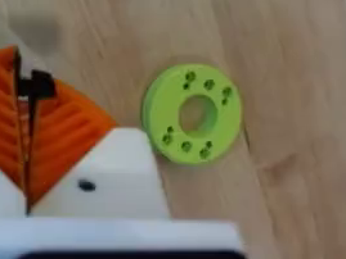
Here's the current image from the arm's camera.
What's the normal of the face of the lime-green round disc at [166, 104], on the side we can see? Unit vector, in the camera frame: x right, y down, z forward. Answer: [0.47, 0.20, -0.86]
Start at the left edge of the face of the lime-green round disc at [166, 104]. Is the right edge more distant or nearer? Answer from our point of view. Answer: More distant
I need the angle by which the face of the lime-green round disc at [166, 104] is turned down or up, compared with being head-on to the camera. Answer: 10 degrees down
